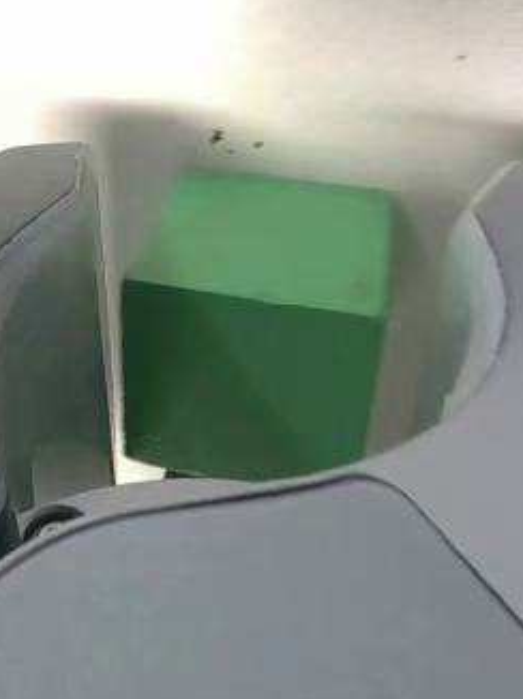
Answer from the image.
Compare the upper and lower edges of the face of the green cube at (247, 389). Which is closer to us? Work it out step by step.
Normal (right, down, forward): [-0.11, 0.48, -0.87]
Result: the upper edge

